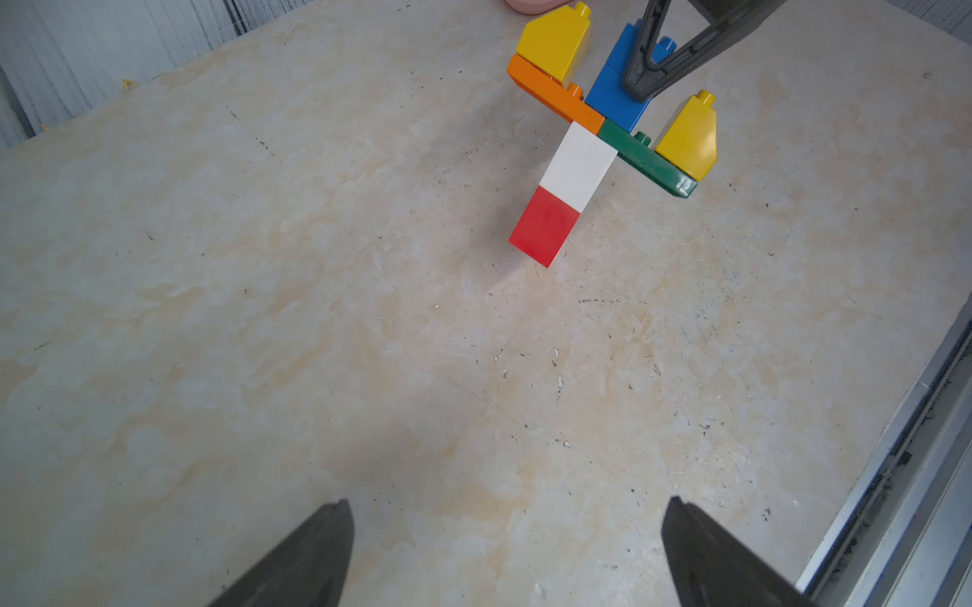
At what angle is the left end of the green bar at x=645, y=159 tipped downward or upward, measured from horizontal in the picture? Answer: 38 degrees up
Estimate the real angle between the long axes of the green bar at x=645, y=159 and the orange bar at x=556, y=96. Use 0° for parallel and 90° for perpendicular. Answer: 8 degrees
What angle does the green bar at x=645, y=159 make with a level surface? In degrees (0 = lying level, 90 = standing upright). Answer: 8 degrees
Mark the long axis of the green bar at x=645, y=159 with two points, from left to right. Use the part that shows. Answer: x=601, y=125 and x=690, y=193
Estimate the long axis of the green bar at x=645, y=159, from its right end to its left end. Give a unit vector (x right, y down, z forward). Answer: (-0.79, -0.61, 0.10)
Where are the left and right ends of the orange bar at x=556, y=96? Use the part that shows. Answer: x=509, y=63 and x=601, y=127
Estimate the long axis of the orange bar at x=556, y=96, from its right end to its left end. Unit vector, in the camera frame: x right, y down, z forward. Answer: (-0.85, -0.53, 0.00)
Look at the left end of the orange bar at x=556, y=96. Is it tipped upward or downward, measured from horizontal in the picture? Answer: up
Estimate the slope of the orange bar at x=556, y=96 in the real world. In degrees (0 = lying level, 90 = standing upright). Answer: 12 degrees
